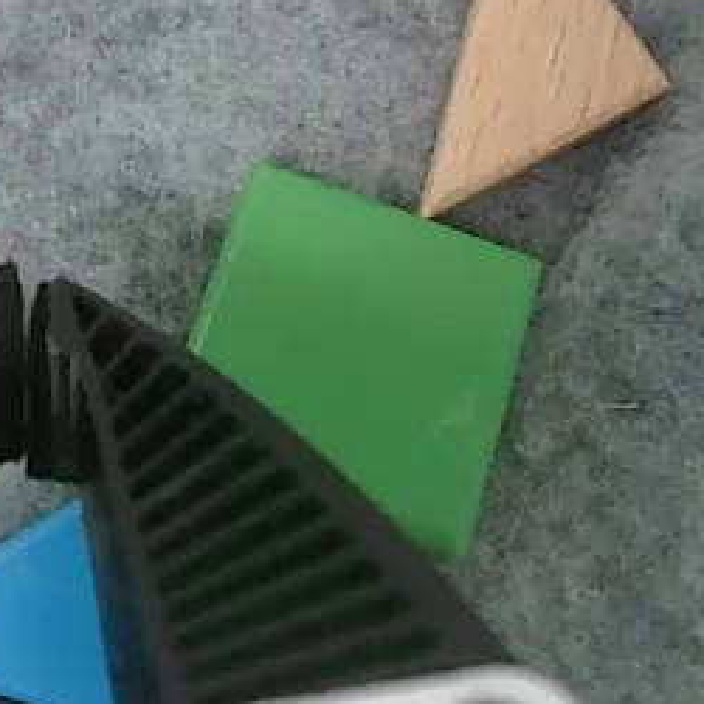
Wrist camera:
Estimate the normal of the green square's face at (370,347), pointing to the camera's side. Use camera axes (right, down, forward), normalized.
x=0.19, y=-0.09, z=-0.98
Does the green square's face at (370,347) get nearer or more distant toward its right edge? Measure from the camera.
More distant
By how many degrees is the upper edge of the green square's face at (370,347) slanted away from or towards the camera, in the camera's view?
6° away
